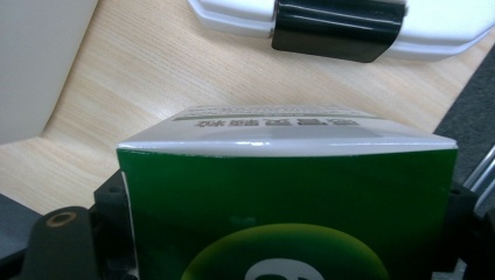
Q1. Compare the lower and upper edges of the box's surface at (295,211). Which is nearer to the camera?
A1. upper

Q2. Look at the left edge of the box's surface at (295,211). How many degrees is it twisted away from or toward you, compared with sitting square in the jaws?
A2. 0 degrees

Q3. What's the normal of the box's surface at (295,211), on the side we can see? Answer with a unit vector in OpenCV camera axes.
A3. x=0.01, y=0.26, z=-0.96

